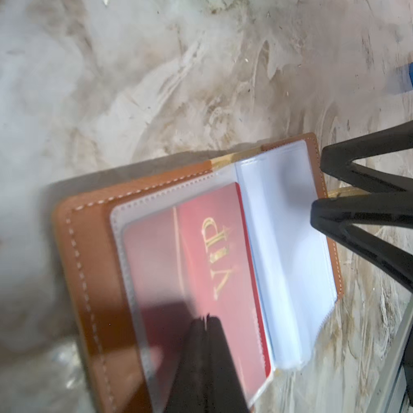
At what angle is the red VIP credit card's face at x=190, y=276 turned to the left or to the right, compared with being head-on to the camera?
41 degrees to the right.
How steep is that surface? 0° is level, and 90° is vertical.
1 degree.
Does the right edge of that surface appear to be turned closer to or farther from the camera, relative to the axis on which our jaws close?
Farther from the camera.
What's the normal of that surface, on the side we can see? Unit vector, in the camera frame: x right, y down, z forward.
x=0.68, y=0.01, z=-0.73
